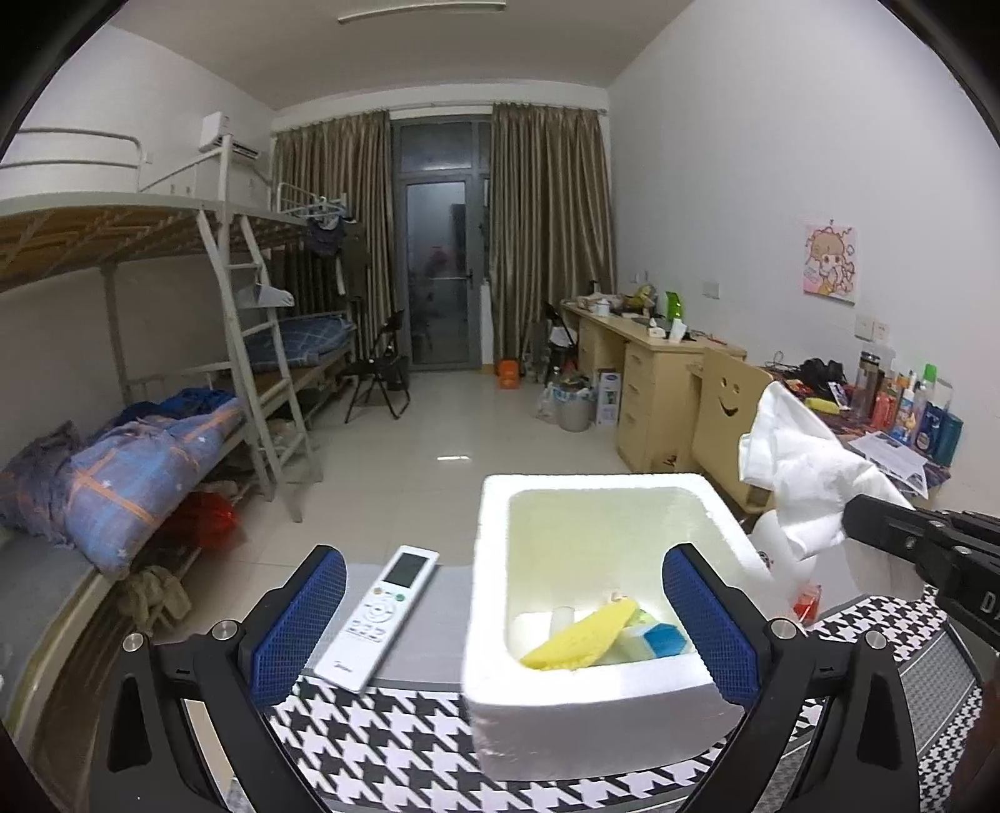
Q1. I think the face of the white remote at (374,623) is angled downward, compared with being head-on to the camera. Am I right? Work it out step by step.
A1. Normal (right, down, forward): x=0.01, y=-0.93, z=-0.36
Result: Nope

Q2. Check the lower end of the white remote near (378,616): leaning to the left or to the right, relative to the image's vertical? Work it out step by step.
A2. Ends: lower (334,687); upper (423,544)
Result: Left

